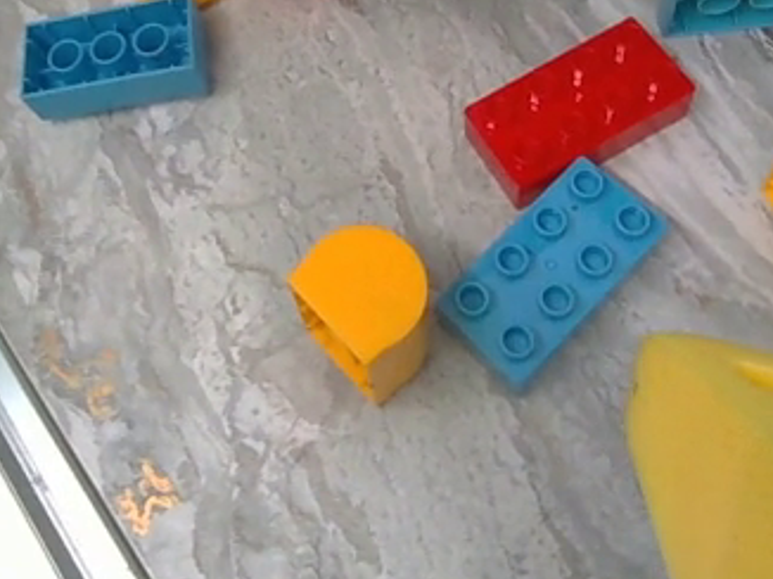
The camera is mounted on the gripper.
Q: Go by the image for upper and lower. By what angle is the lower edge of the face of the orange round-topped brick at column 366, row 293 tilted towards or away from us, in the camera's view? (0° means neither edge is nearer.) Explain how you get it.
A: Normal (right, down, forward): (-0.07, -0.28, -0.96)
Result: 16° towards.
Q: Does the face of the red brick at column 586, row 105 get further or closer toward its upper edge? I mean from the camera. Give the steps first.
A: Normal (right, down, forward): (-0.10, -0.24, -0.97)
Result: Further.
